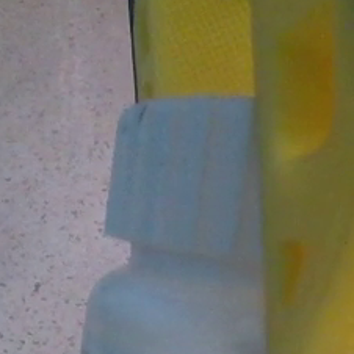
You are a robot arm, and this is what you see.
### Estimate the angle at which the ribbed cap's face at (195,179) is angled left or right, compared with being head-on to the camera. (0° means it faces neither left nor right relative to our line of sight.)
Left by 28 deg.

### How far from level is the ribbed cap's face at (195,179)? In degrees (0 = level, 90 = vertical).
52 deg.

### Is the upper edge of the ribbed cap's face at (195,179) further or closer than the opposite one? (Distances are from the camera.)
Further.

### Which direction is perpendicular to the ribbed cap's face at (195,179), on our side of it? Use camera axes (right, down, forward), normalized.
(-0.49, -0.13, -0.86)

